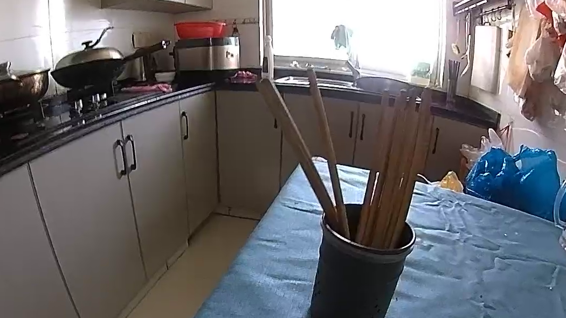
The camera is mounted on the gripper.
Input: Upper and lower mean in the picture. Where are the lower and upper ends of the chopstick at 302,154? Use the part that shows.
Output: 339,232 and 262,79
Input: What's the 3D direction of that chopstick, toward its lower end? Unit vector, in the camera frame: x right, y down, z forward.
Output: (0.44, 0.85, 0.27)
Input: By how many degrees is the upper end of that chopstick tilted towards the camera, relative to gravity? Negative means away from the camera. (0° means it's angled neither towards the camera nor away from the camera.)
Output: 2
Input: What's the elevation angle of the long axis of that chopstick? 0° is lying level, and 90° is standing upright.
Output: 60 degrees
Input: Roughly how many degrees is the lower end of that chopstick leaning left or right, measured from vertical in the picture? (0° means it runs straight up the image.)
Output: 27 degrees right
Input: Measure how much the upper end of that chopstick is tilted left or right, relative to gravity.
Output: 30 degrees left
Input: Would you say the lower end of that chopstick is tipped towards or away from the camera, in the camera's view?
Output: away from the camera
